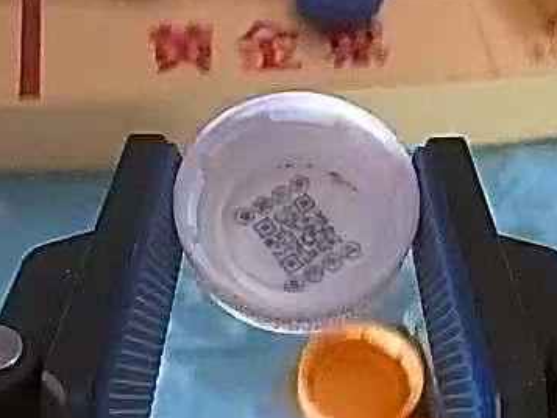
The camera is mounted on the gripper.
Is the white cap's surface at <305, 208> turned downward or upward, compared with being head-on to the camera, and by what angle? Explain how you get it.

Normal (right, down, forward): [-0.05, -0.10, -0.99]
Result: 6° upward

